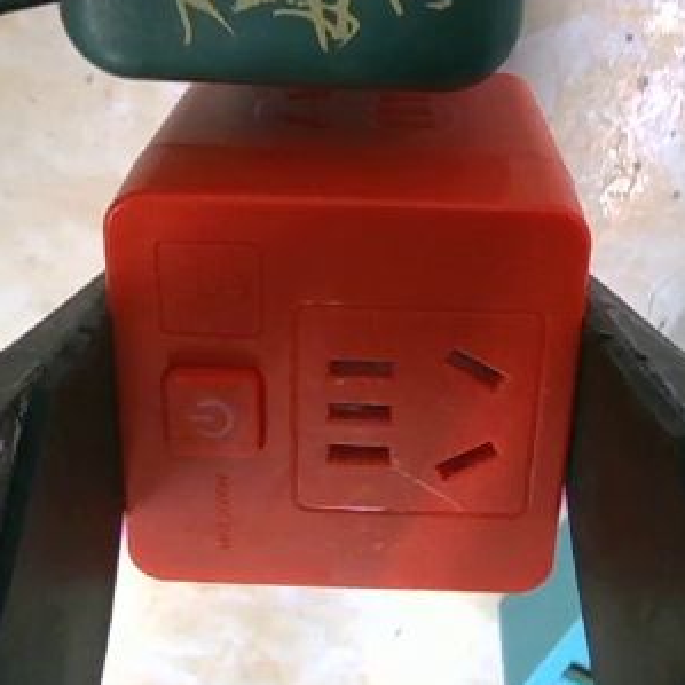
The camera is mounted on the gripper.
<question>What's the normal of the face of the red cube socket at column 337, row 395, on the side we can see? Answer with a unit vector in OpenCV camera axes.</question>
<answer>(-0.04, 0.50, -0.87)</answer>
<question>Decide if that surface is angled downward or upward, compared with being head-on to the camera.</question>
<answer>down</answer>
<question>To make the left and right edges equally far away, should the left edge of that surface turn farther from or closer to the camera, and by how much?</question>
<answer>turn it 3 degrees closer to the camera</answer>
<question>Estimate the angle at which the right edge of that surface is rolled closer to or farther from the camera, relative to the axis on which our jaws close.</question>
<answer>1 degree closer</answer>
